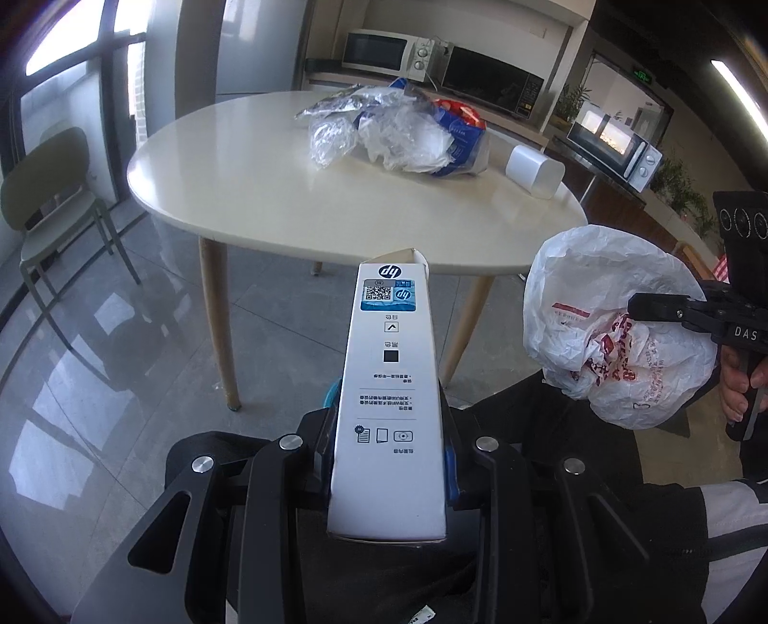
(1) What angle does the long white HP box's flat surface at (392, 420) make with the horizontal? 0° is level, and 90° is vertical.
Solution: 13 deg.
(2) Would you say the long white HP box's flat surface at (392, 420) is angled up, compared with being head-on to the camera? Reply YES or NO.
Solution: YES
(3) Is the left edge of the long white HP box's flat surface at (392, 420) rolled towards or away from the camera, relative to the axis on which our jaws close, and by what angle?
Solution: 1 deg away.
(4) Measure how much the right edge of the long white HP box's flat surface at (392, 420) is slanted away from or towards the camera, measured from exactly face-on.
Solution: 0 deg.
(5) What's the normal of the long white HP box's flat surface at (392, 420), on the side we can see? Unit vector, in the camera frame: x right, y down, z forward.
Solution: (-0.02, -0.72, -0.69)
